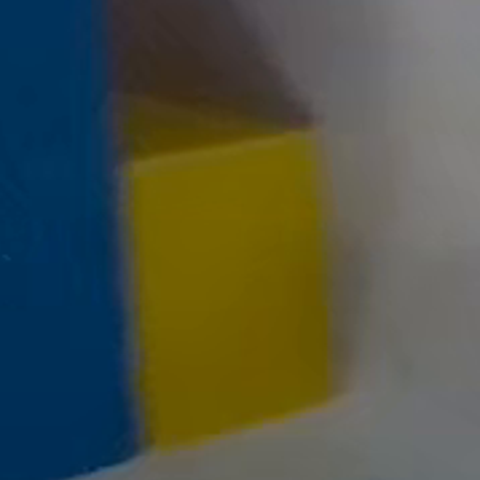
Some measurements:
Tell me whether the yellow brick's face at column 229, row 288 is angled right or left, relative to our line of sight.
right

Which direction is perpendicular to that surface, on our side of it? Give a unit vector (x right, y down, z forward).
[0.75, 0.07, -0.66]

